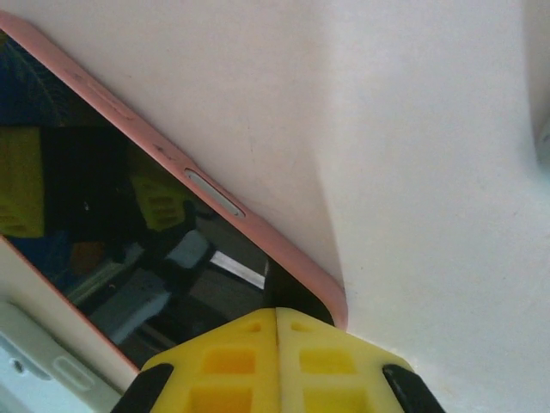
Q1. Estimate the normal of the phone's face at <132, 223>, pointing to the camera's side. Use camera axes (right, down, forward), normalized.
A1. (-0.33, 0.26, -0.91)

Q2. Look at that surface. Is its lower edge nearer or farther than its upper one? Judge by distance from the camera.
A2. Farther.

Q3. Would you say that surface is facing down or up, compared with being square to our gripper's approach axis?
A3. Up.

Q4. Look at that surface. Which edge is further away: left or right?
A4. The left edge.

